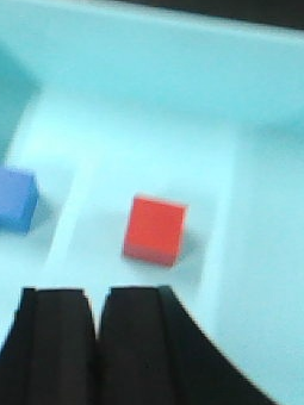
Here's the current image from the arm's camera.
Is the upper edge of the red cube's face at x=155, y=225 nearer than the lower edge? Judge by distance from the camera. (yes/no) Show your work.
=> Normal (right, down, forward): x=0.08, y=-0.21, z=-0.97
Result: No.
